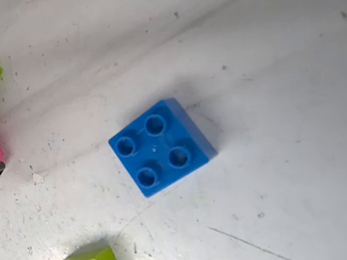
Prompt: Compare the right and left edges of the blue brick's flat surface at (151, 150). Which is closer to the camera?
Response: right

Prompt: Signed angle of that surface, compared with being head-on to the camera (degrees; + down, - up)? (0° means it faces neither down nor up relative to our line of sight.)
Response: 4

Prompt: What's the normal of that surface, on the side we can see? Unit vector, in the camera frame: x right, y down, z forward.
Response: x=-0.21, y=0.02, z=-0.98

